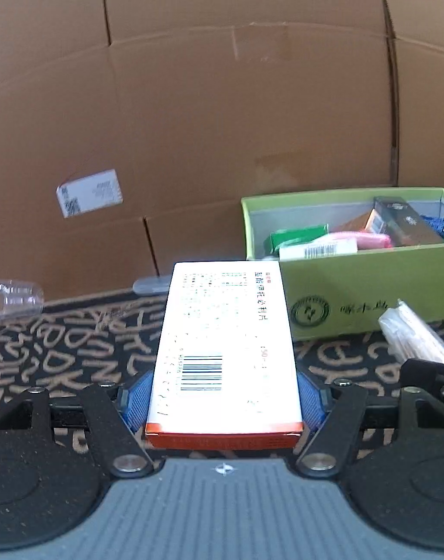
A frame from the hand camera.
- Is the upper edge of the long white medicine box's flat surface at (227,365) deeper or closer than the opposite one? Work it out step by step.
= Normal (right, down, forward): (-0.07, -0.76, -0.64)
Result: deeper
